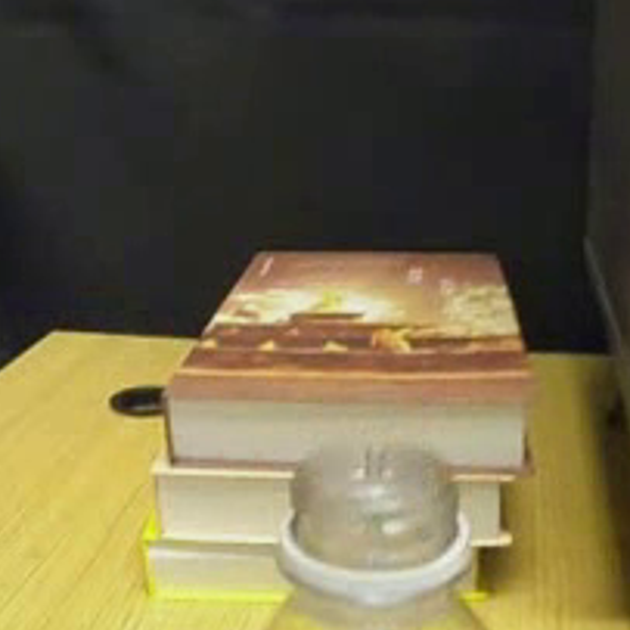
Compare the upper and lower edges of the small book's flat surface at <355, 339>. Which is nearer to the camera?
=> the lower edge
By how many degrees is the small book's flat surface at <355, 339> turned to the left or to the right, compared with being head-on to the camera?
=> to the left by 3 degrees
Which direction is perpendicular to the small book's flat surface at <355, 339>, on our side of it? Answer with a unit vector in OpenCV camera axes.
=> x=-0.03, y=-0.93, z=-0.37
